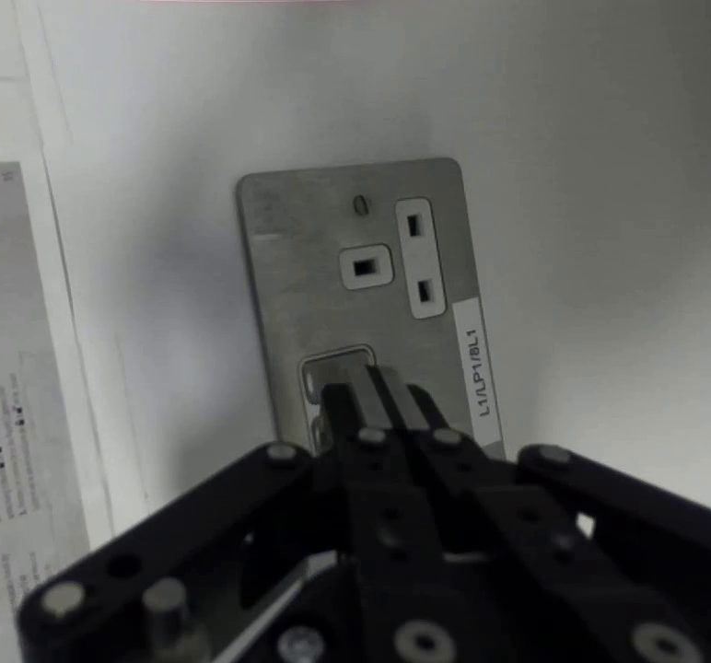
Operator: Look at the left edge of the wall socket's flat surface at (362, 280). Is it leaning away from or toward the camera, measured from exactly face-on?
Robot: Toward the camera
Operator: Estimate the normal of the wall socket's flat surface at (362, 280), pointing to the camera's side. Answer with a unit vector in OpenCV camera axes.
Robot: [0.55, -0.03, -0.84]
